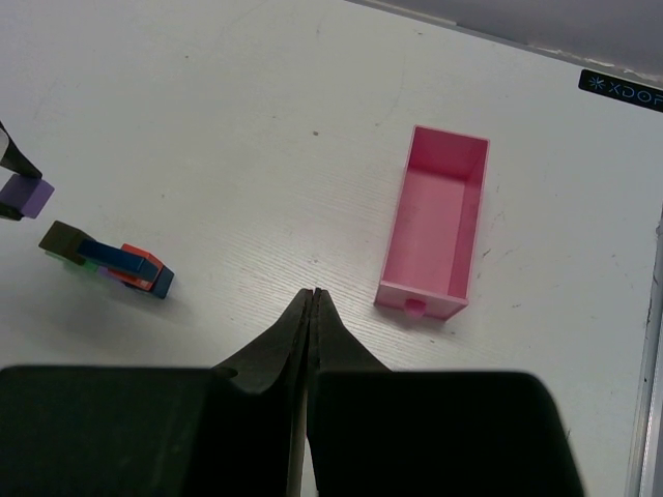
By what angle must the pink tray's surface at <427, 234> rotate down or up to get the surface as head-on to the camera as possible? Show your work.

Normal (right, down, forward): (-0.03, -0.35, -0.94)
Result: Turn it 23° down.

